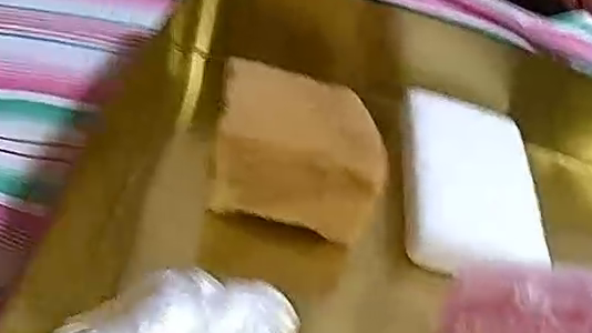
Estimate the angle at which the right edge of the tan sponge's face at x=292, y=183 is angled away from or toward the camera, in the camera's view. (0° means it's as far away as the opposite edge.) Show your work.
Normal (right, down, forward): (0.02, 0.41, -0.91)
Result: Away by 1°
